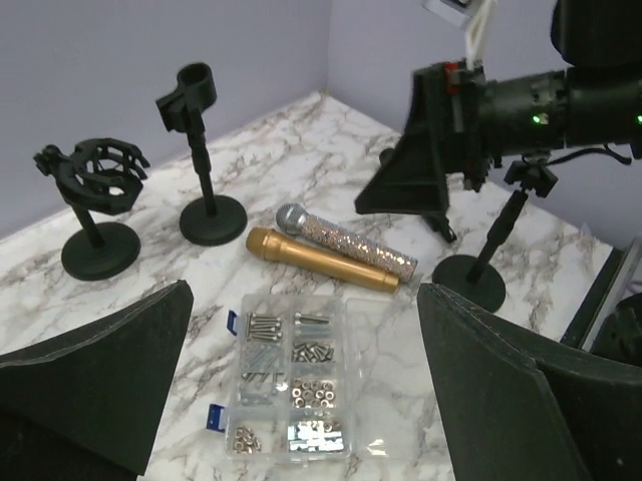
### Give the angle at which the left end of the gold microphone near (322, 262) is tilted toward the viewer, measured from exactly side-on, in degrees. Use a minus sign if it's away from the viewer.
-4

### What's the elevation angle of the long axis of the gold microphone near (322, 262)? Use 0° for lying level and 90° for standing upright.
4 deg

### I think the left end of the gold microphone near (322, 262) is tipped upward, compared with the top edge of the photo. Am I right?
yes

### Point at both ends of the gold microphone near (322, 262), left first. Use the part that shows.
(247, 238) and (397, 285)

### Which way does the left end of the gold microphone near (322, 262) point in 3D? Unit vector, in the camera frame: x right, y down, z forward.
[-0.95, -0.30, 0.08]

